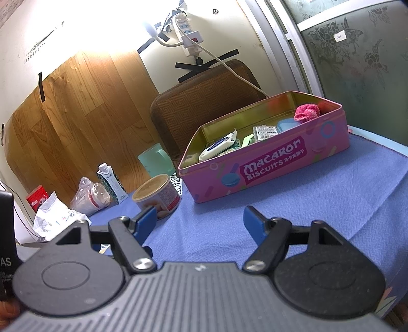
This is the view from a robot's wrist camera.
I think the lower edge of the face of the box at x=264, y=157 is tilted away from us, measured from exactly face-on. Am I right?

Yes.

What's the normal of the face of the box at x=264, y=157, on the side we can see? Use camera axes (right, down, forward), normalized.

(-0.12, 0.45, -0.88)

